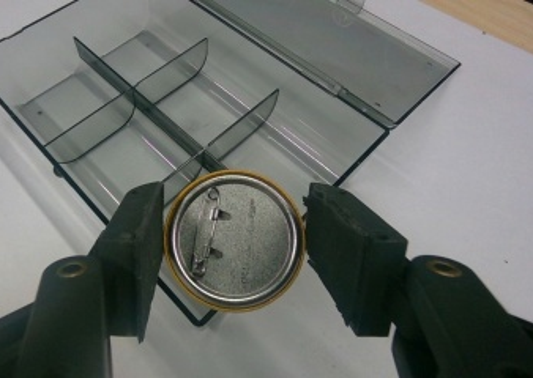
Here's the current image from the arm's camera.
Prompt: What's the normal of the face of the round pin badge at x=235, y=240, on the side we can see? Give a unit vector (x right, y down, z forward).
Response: (0.17, -0.24, -0.96)

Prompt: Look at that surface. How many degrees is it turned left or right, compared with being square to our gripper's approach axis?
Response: 1 deg left

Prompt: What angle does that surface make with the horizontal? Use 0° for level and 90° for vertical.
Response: 13 deg

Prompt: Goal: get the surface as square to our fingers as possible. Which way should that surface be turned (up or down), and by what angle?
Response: turn it 32 deg down

